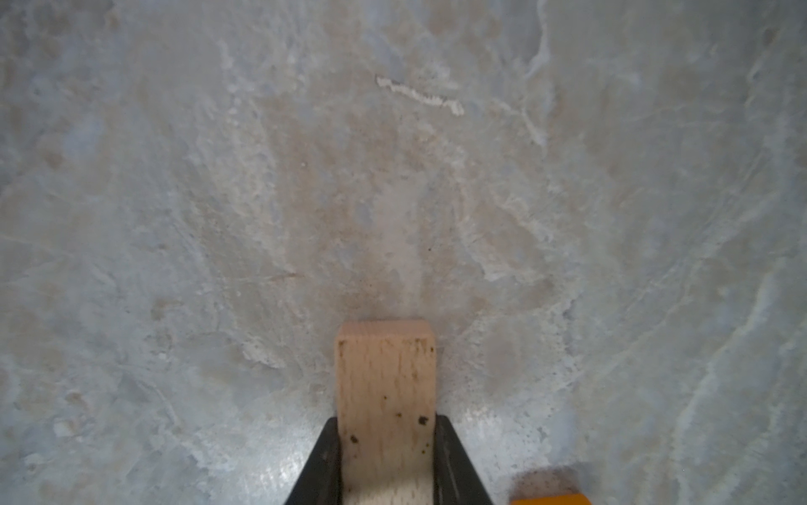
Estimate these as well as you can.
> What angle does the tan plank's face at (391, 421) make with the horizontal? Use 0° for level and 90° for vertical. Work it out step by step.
Normal (right, down, forward): [0.07, 0.07, -0.99]
Up: [0.07, 0.09, -0.99]
Result: 1°
